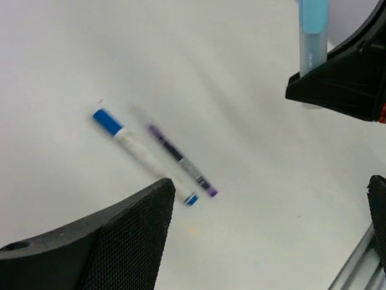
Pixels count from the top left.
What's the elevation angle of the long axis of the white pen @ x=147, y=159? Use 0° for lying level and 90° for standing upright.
1°
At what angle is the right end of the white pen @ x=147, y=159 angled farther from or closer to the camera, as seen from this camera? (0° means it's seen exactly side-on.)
Closer by 6°
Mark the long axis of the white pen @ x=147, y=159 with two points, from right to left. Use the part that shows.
x=195, y=201 and x=95, y=112
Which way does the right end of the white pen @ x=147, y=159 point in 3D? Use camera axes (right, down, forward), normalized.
(0.73, 0.68, -0.04)
